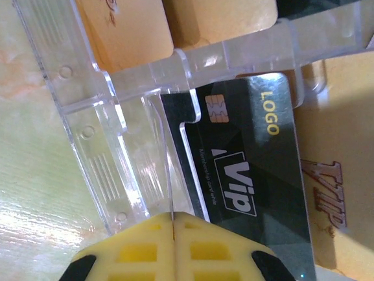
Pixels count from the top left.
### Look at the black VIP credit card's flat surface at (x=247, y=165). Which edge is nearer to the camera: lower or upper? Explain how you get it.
Normal (right, down, forward): (-0.57, 0.42, -0.71)
Result: The upper edge

